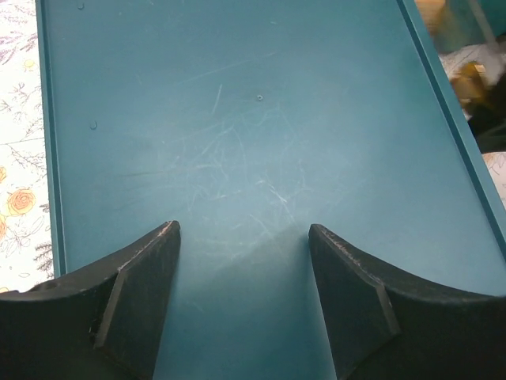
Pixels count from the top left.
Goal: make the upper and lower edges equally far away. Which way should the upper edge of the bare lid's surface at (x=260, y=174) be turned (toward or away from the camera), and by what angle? Turn it toward the camera by 18 deg.
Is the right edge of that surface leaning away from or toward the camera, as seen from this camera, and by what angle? Away from the camera by 6 deg.
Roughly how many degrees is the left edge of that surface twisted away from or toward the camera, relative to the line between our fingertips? Toward the camera by 3 deg.
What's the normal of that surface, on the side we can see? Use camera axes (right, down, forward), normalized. (0.07, -0.27, -0.96)
